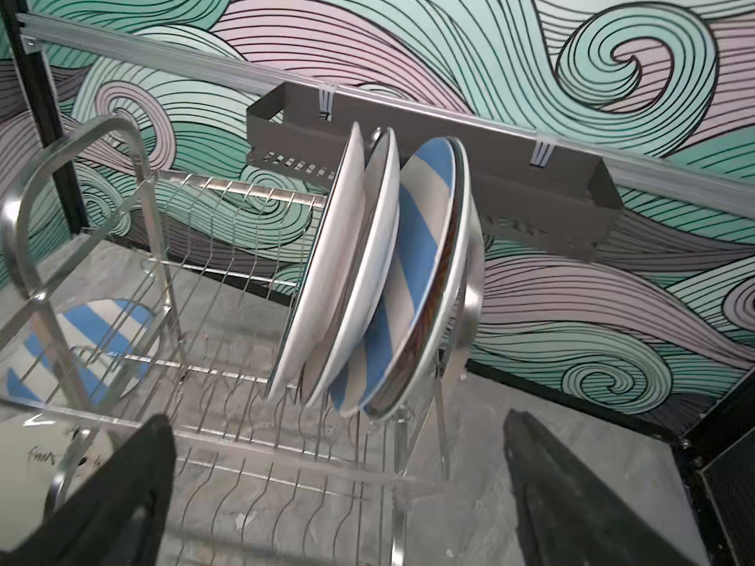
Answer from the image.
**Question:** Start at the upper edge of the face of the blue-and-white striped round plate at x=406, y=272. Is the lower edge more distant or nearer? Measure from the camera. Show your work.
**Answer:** Normal (right, down, forward): [-0.86, -0.41, -0.29]
Result: Nearer.

